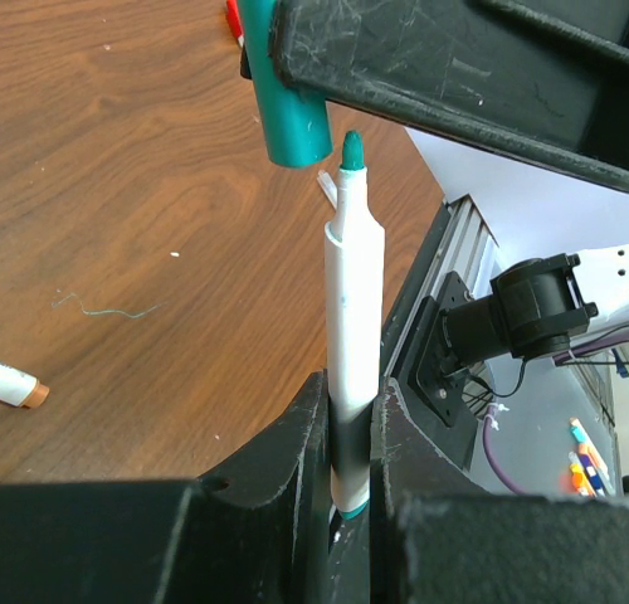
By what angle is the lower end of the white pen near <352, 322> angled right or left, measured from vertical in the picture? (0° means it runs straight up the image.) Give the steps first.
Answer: Ends: lower <350, 517>; upper <354, 131>
Result: 1 degree left
